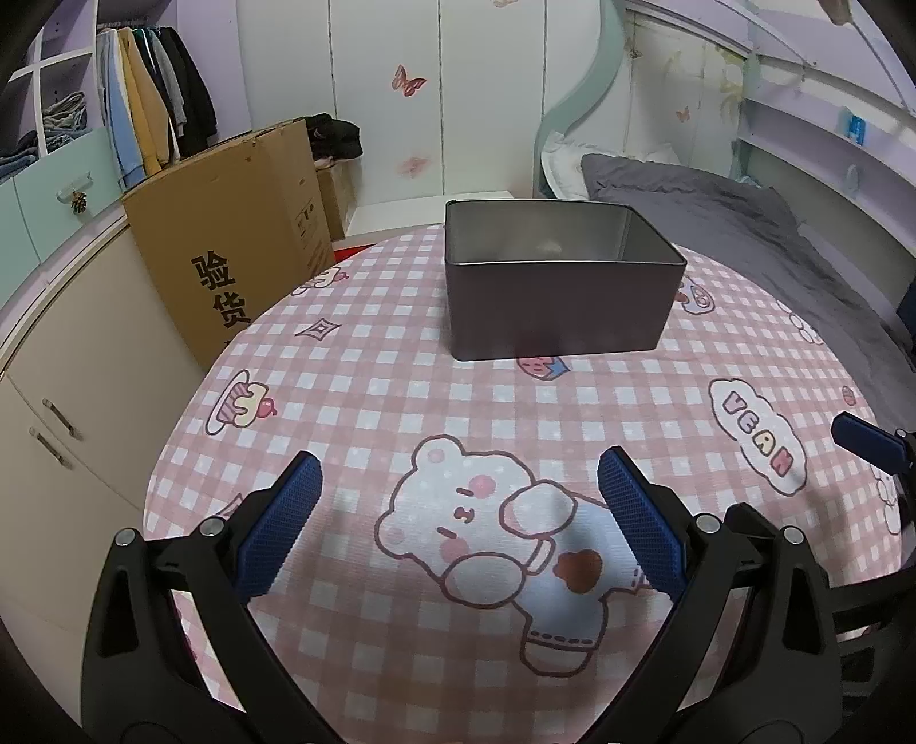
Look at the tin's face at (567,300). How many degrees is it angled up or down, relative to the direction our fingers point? down by 28 degrees
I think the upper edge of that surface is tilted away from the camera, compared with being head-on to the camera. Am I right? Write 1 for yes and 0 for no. 0
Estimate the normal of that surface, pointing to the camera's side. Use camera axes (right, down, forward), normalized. (0.03, 0.73, -0.69)
